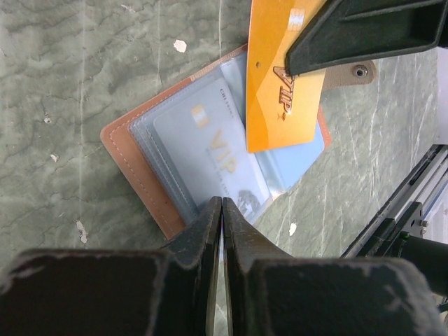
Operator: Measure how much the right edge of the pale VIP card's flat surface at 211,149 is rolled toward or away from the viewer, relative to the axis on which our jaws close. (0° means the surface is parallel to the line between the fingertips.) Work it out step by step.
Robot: Normal (right, down, forward): (0.67, 0.05, -0.75)
Line between the fingertips: (1.00, 0.00, -0.02)
Result: away by 43 deg
